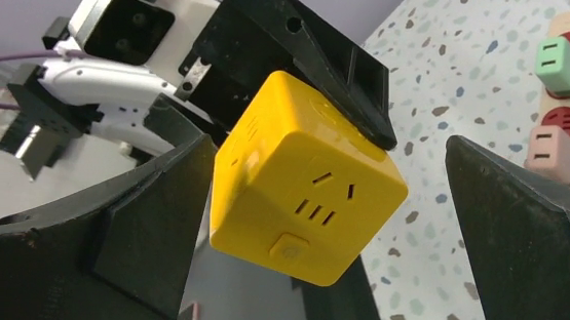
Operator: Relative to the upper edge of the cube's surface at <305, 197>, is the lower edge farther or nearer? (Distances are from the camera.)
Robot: farther
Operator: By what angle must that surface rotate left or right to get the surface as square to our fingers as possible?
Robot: turn it left by 12 deg
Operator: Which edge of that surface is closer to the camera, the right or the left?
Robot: left
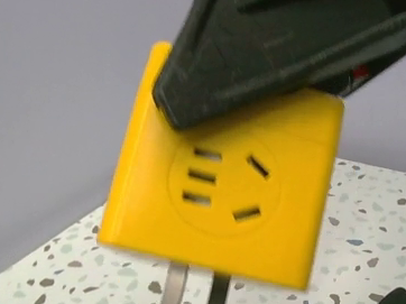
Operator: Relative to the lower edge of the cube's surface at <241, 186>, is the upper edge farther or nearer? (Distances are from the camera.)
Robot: farther
